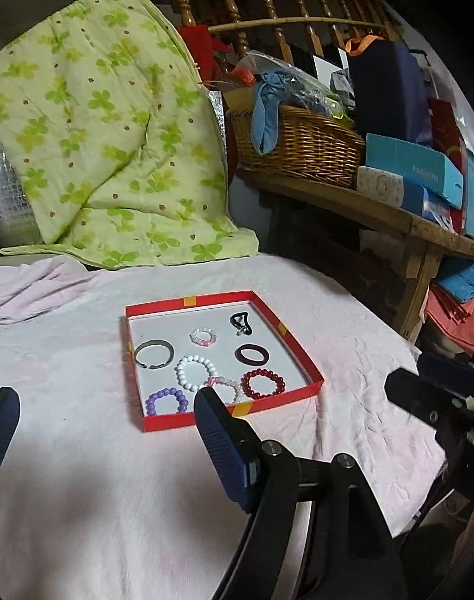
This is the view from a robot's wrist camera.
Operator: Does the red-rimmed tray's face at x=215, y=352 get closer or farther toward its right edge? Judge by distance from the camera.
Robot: Farther
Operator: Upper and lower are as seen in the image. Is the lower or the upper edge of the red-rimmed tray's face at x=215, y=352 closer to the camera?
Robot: The lower edge
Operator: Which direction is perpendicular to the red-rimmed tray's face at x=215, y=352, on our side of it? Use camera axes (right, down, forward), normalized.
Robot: x=0.11, y=-0.87, z=-0.48
